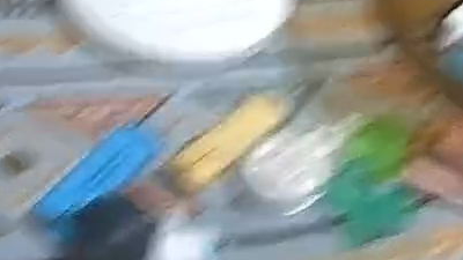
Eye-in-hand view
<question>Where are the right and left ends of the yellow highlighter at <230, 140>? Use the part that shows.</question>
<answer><281, 95> and <178, 183></answer>
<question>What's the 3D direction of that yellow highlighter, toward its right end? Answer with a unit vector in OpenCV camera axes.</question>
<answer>(0.60, -0.52, 0.60)</answer>
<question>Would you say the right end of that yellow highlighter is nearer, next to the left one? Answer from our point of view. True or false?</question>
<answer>False.</answer>
